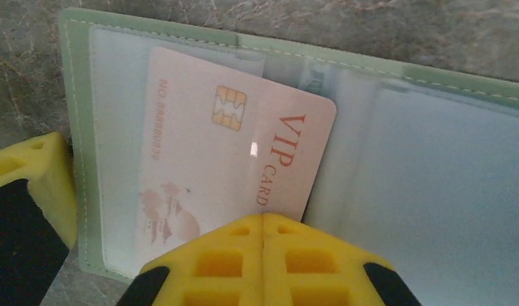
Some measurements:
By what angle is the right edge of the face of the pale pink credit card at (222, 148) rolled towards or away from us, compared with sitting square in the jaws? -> Towards by 19°.
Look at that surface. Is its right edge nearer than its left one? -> Yes.
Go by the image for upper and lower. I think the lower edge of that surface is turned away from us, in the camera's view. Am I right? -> Yes.
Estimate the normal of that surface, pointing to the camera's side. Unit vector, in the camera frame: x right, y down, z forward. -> [-0.33, 0.37, -0.87]
